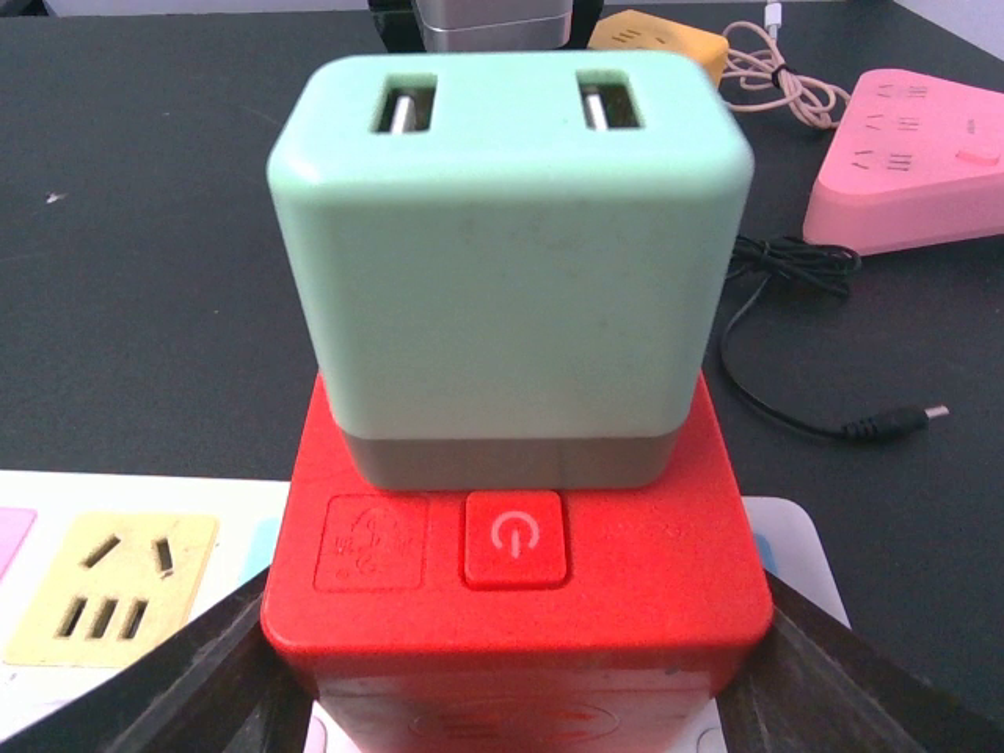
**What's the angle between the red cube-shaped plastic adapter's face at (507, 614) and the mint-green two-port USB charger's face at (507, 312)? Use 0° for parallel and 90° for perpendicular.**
87 degrees

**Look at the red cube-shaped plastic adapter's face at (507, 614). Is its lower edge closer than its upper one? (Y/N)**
Y

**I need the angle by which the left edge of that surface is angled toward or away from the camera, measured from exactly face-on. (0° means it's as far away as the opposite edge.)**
0 degrees

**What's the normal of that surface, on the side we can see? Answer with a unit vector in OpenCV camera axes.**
[-0.01, -0.67, -0.74]

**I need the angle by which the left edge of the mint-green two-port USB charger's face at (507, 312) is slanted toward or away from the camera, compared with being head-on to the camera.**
2 degrees toward

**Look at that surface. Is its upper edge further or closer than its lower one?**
closer

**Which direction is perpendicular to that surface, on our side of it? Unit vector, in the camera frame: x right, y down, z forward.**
[0.02, 0.70, -0.71]

